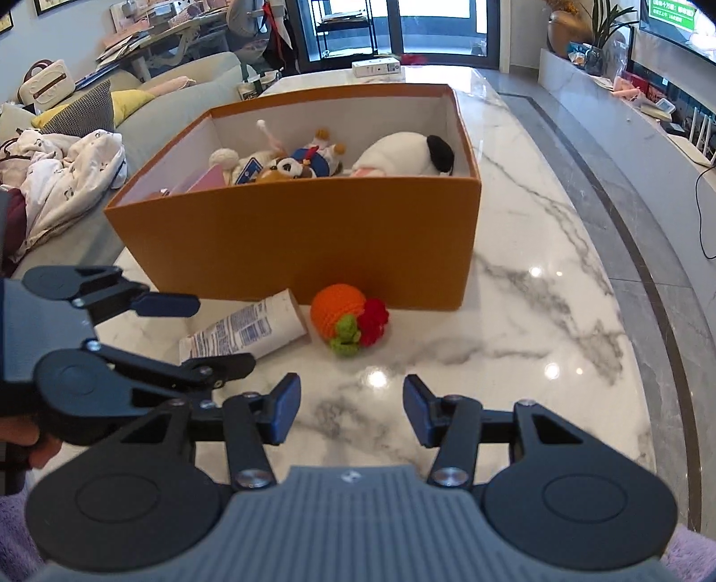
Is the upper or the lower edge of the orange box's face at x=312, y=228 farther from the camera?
Lower.
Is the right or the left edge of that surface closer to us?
Right.
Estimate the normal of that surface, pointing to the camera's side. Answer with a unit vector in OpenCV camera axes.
(-0.14, 0.76, -0.64)
